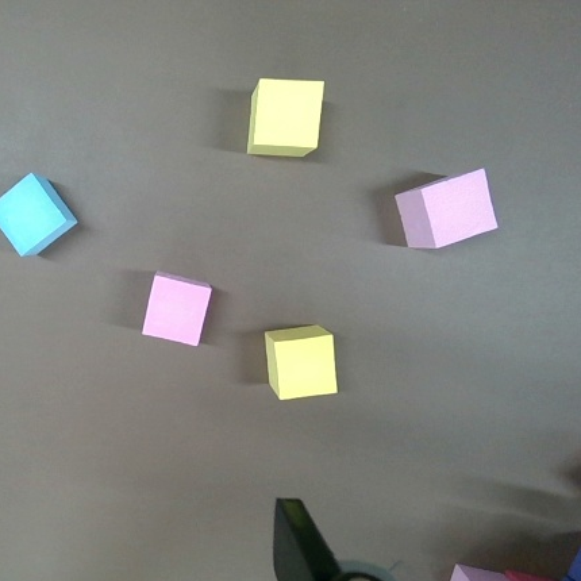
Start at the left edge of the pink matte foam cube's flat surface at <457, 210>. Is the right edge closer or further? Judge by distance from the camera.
further

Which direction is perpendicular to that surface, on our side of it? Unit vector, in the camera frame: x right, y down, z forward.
x=0.20, y=0.11, z=-0.97

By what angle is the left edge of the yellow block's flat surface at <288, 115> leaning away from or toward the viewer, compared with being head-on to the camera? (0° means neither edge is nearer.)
11 deg toward the viewer

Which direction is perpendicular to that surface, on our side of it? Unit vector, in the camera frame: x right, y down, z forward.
x=0.20, y=0.12, z=-0.97

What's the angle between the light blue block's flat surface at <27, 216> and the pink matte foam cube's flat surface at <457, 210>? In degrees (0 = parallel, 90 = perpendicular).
1 deg

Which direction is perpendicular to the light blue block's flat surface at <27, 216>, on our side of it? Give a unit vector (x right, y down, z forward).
x=0.21, y=0.12, z=-0.97

